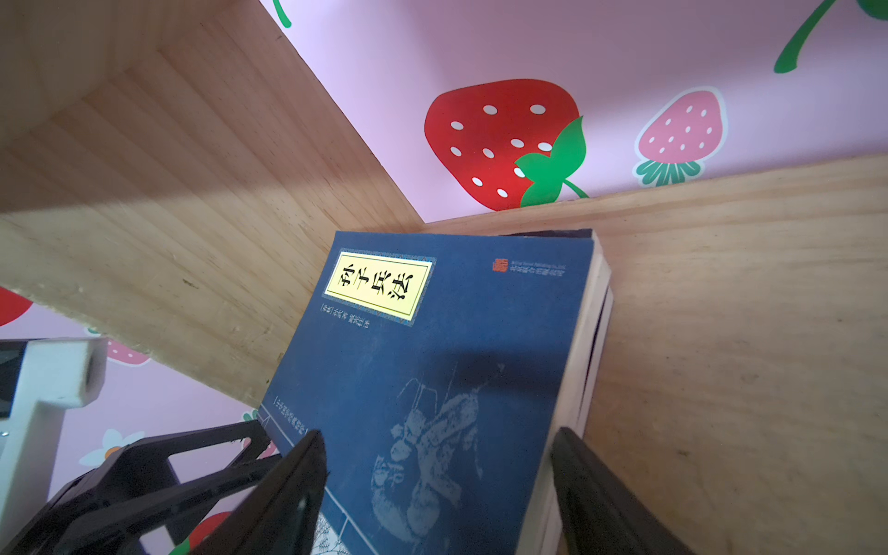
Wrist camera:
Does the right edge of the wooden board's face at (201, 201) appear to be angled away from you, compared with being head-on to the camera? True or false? True.
